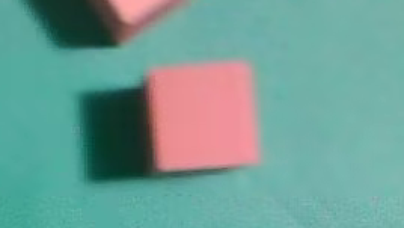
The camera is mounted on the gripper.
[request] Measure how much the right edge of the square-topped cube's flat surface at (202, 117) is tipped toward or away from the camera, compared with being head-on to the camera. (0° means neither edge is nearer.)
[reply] 11 degrees away
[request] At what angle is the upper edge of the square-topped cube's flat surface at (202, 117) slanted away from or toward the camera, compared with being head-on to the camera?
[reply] 7 degrees away
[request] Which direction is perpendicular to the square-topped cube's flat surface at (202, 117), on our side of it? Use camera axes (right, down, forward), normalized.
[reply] x=0.19, y=-0.13, z=-0.97
